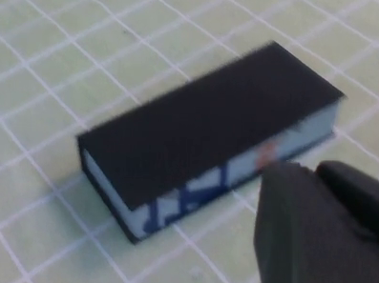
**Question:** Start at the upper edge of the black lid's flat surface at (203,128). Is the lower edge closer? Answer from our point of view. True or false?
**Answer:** True

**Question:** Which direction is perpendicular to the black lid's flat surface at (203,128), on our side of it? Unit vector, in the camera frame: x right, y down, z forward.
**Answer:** (0.08, -0.60, -0.79)

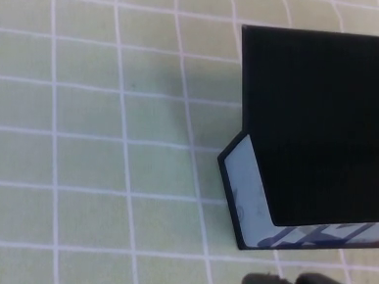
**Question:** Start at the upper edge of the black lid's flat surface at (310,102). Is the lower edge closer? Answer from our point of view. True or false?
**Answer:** True

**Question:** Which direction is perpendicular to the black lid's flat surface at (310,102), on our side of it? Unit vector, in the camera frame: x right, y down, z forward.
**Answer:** (0.34, -0.18, -0.92)

